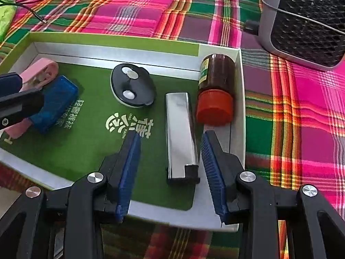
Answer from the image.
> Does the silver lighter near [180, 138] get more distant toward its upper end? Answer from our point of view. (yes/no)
Yes.
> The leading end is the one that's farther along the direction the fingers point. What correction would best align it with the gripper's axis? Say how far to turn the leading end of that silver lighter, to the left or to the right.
Turn it right by 2°.
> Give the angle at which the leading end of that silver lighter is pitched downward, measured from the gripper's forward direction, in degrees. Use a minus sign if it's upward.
-34
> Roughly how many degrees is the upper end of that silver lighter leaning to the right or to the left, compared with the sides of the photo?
Left by 4°.
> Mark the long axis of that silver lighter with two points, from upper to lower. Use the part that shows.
[177, 92] and [184, 184]
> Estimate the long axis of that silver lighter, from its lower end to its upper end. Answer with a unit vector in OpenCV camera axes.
x=-0.04, y=-0.87, z=0.48
